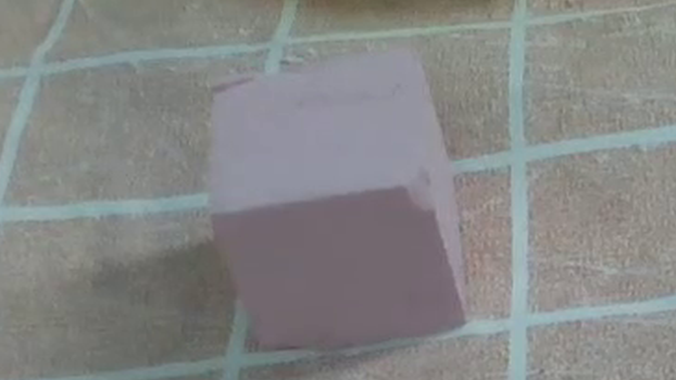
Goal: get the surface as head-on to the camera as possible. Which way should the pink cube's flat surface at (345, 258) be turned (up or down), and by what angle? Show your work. Normal (right, down, forward): x=-0.04, y=0.69, z=-0.73
Result: turn it up by 46 degrees
